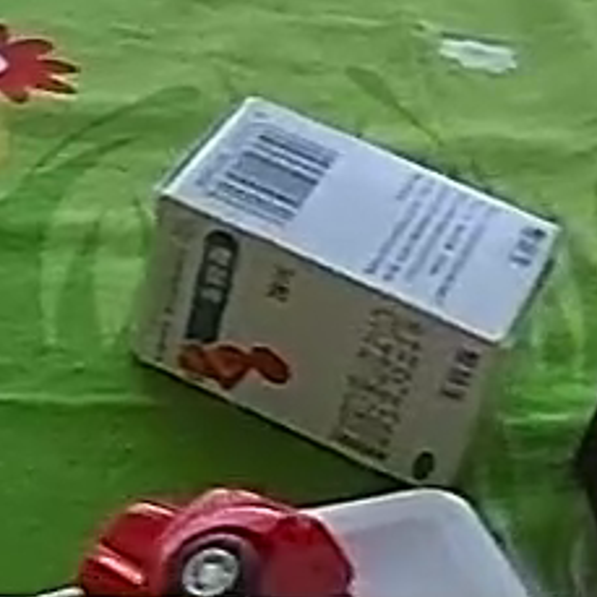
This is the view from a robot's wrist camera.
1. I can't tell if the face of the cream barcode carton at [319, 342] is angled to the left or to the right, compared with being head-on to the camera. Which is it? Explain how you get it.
Normal (right, down, forward): x=-0.39, y=0.53, z=-0.76
Result: Left.
